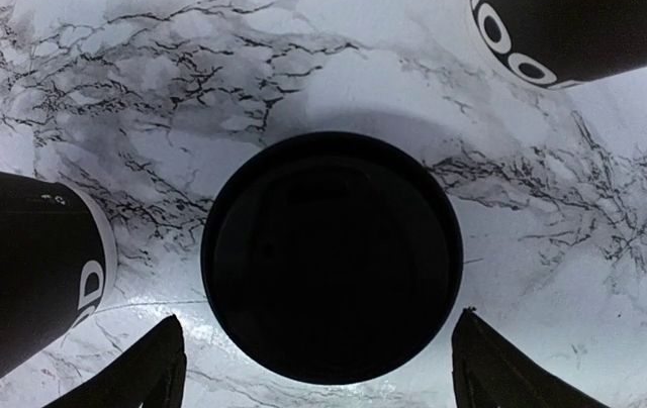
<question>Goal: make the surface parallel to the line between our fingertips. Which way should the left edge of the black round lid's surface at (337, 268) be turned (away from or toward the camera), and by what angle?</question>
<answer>Turn it 4° toward the camera</answer>
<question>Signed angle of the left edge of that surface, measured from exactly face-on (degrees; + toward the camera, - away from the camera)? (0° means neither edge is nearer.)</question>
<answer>0</answer>
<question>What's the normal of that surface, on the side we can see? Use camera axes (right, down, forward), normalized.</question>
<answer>(-0.04, 0.06, -1.00)</answer>
